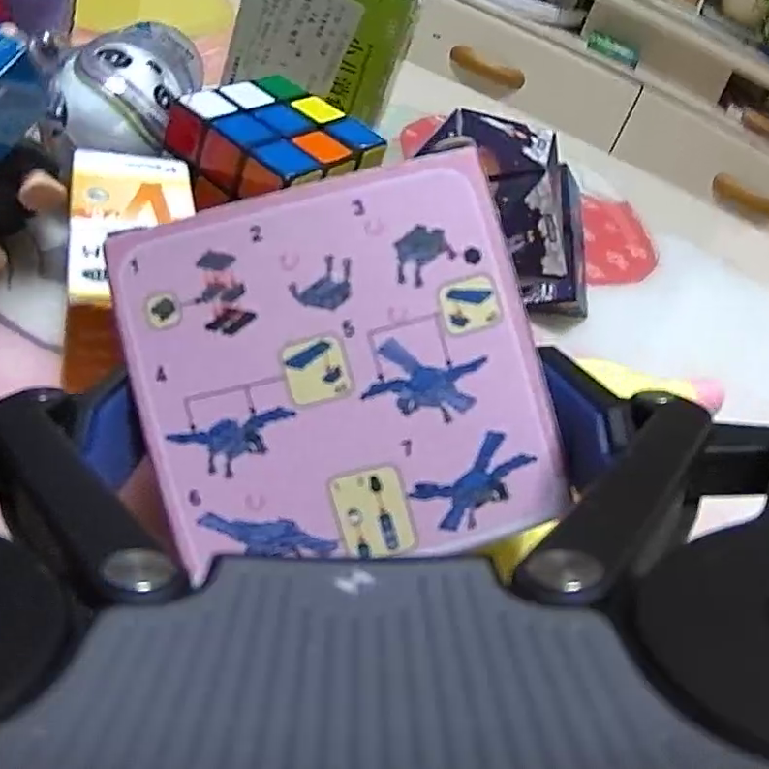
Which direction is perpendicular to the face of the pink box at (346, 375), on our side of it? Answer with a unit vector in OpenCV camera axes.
(0.01, 0.00, -1.00)
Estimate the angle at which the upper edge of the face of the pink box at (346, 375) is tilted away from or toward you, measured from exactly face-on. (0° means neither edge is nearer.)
1° away
